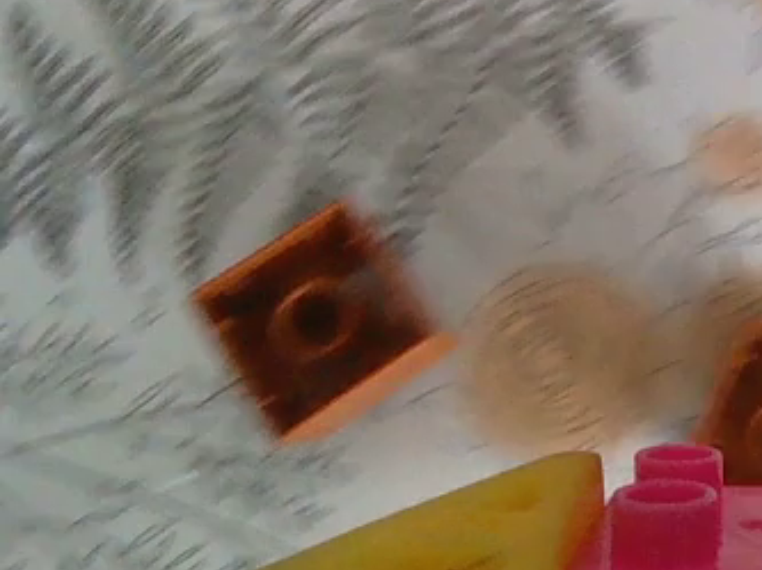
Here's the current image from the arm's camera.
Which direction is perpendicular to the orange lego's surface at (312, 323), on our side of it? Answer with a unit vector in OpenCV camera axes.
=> (-0.25, -0.19, -0.95)
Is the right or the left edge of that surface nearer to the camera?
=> right
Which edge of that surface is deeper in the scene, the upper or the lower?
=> upper
